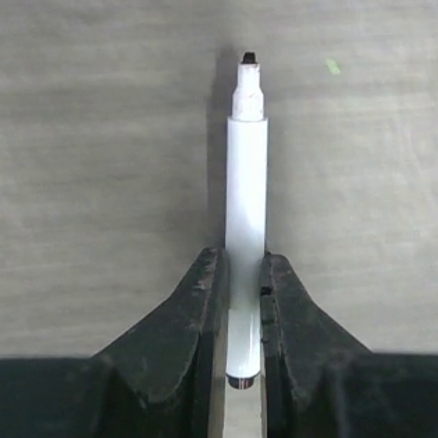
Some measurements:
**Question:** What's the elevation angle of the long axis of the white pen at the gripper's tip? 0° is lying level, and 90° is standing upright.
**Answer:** 2°

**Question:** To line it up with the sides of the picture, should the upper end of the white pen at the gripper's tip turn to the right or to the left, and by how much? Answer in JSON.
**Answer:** {"turn": "left", "degrees": 1}

